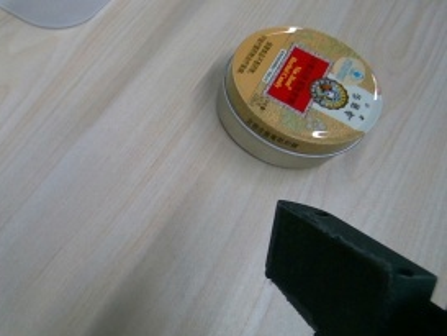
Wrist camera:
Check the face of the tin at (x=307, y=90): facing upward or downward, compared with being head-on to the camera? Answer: upward
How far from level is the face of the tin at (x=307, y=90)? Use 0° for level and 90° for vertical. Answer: 0 deg
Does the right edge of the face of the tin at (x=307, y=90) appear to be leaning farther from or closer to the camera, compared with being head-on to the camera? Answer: farther from the camera
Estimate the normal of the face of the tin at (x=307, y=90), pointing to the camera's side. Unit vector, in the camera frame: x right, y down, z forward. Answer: [0.34, -0.47, -0.82]
